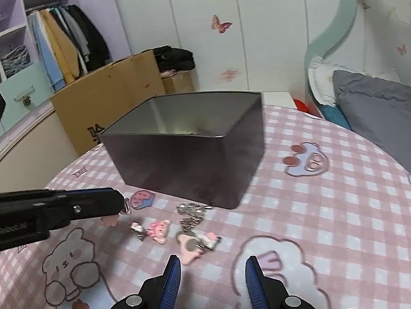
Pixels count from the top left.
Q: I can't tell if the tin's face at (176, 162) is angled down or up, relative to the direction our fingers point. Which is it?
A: down
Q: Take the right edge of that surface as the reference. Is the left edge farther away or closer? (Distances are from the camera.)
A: farther away
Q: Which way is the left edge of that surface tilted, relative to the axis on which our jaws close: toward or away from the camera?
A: away
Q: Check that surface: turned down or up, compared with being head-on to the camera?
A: down
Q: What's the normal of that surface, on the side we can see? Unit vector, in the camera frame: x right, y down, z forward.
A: x=-0.45, y=0.56, z=-0.70
